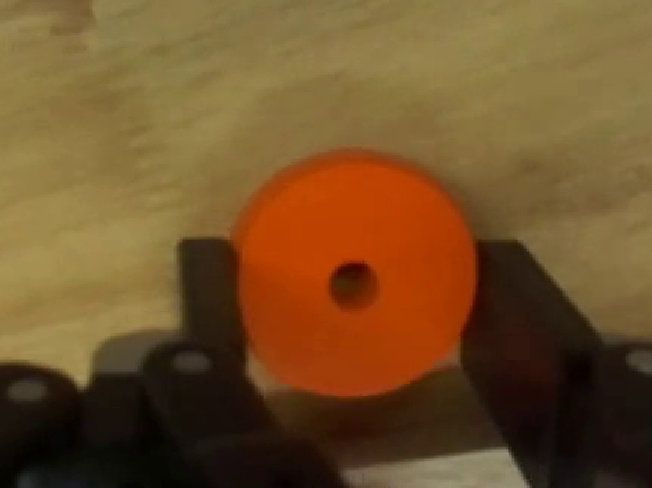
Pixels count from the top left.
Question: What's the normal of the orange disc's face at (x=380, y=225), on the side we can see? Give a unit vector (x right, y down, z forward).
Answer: [0.12, 0.22, -0.97]

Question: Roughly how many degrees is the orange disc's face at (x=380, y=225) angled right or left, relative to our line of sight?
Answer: 10° right

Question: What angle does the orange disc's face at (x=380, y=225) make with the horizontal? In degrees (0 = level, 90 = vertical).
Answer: 2°

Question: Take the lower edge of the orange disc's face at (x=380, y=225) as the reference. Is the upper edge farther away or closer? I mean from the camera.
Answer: closer

